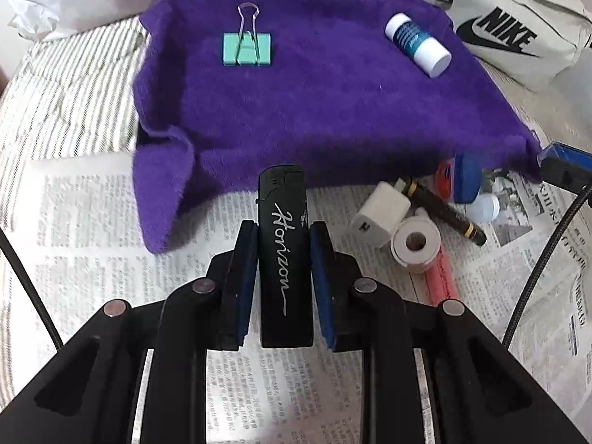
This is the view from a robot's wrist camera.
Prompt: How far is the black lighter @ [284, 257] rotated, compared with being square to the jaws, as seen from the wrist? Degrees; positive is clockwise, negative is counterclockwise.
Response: -4

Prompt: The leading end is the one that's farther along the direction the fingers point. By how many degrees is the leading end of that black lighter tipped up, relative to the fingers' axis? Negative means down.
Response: 48

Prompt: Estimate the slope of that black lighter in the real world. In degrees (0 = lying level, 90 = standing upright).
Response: 7°

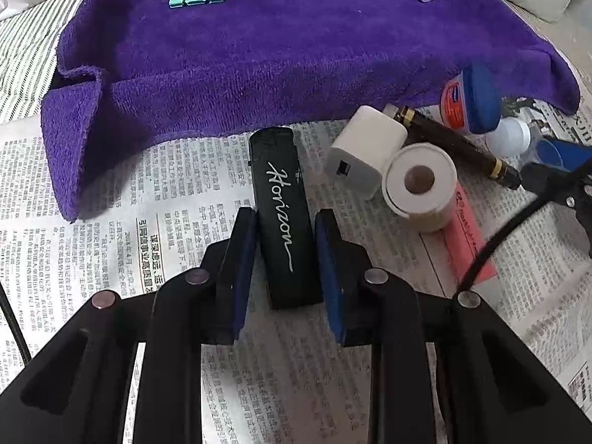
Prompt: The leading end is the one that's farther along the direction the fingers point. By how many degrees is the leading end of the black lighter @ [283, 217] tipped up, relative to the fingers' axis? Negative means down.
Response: 41

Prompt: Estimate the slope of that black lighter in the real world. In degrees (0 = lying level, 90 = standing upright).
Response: 0°

